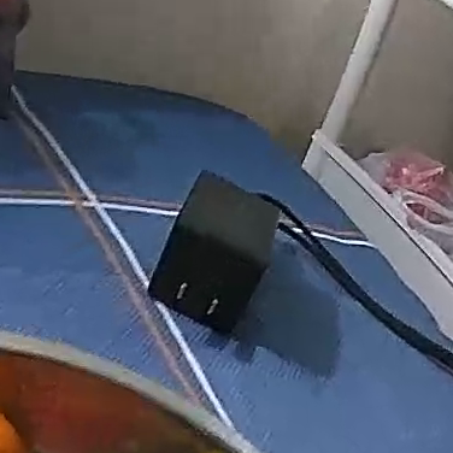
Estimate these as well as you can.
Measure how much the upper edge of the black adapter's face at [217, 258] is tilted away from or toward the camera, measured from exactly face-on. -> Toward by 24°.
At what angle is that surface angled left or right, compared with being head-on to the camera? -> Left by 7°.
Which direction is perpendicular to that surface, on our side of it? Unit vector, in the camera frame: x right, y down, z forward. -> x=-0.10, y=0.36, z=-0.93
